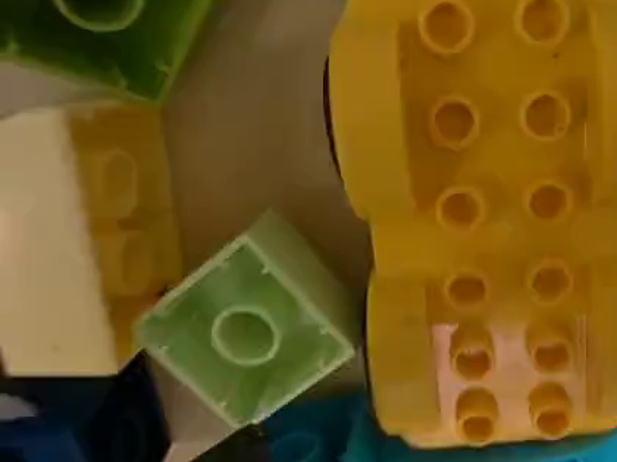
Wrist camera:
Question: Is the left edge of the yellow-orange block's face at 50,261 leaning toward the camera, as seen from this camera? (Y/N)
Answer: N

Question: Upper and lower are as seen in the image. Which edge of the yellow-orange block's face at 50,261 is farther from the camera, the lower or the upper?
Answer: lower

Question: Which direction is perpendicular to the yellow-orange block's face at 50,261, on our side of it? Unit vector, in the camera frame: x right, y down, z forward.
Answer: (-0.21, 0.28, -0.94)

